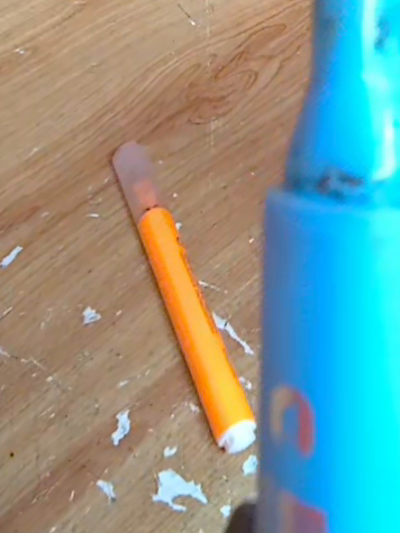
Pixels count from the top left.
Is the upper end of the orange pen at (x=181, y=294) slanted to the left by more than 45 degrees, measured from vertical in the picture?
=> no
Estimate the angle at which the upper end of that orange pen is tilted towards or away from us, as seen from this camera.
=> away from us by 27 degrees
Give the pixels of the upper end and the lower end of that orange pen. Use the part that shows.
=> (x=123, y=145) and (x=241, y=451)
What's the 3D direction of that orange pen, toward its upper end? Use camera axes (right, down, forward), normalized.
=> x=-0.37, y=-0.81, z=0.45
